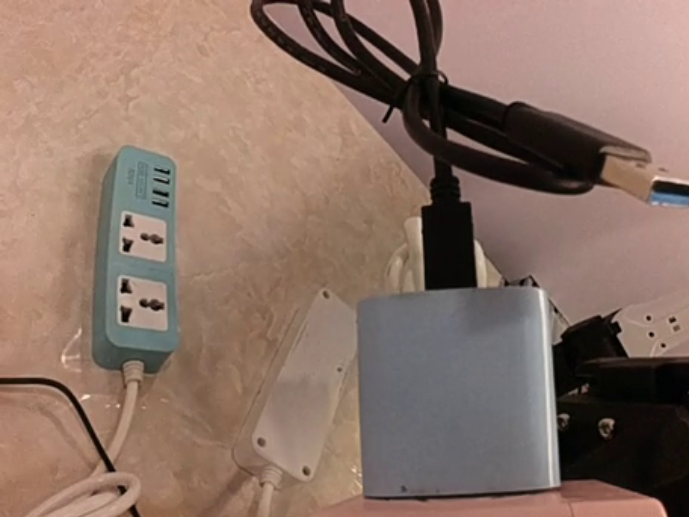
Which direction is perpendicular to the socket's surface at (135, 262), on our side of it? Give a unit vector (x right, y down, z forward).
(0.61, -0.51, -0.60)
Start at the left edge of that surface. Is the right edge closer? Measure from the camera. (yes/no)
no
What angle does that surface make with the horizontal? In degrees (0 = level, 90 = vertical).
1°
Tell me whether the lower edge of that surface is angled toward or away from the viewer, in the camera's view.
toward
